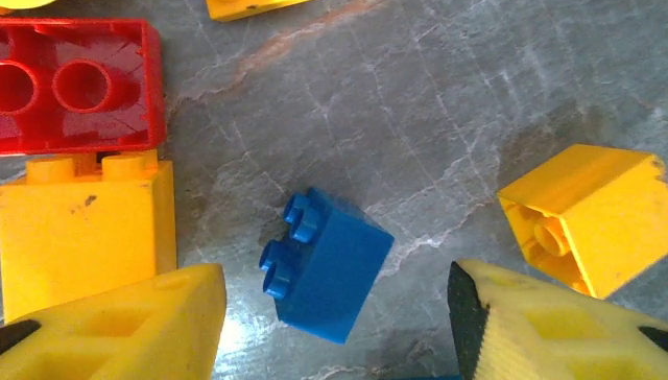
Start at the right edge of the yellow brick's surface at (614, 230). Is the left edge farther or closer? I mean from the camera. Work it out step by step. Normal (right, down, forward): [0.22, 0.20, -0.96]
Result: closer
